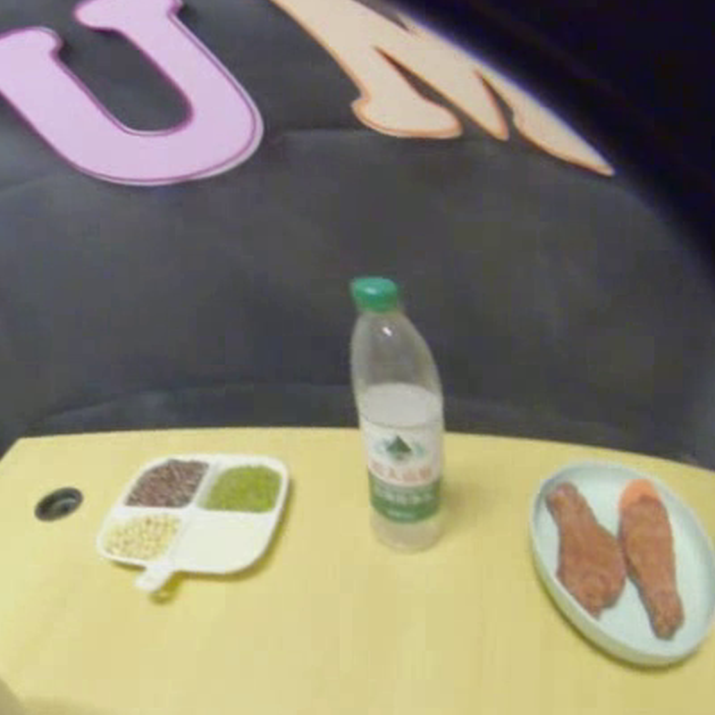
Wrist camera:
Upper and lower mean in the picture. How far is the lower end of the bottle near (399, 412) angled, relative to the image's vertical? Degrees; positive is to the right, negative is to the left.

6

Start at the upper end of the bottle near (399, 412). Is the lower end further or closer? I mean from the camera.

Further.

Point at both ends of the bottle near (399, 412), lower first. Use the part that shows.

(402, 549) and (374, 277)

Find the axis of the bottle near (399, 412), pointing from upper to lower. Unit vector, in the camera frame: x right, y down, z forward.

x=0.09, y=0.94, z=0.32

